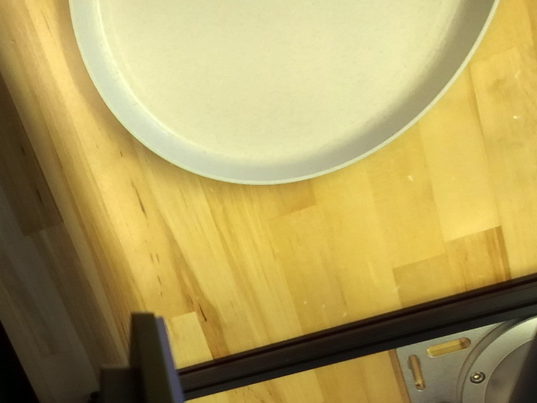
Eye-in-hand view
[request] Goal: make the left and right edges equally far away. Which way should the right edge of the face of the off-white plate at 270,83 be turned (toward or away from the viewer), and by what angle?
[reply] turn it 4° toward the viewer
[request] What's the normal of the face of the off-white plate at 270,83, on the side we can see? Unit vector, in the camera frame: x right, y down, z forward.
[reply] x=0.07, y=0.21, z=-0.97
